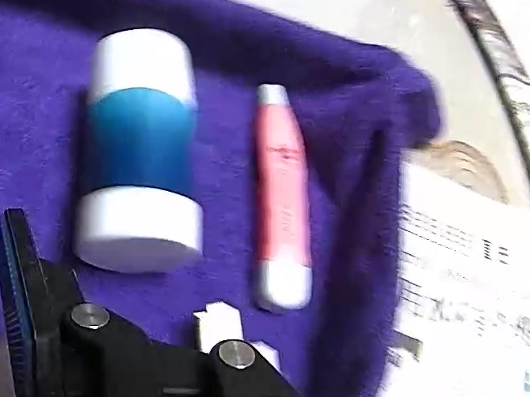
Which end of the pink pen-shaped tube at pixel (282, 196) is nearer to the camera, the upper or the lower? Lower.
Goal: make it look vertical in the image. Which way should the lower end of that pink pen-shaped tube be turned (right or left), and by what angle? Turn it left by 1 deg.
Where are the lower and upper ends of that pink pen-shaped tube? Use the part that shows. (279, 310) and (274, 83)
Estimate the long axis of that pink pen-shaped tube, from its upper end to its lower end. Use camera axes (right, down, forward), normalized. (0.03, 0.90, -0.43)
